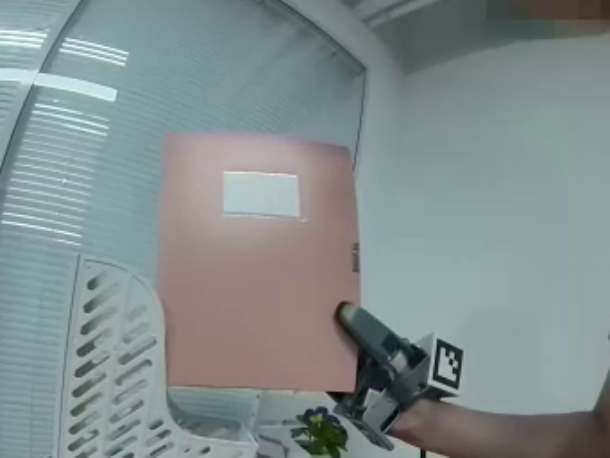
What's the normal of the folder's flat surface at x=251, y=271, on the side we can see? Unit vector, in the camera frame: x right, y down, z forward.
(0.35, -0.37, -0.86)
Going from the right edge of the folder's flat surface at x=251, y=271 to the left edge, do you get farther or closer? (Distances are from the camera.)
closer
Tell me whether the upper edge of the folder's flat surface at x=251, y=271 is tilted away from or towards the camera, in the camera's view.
away
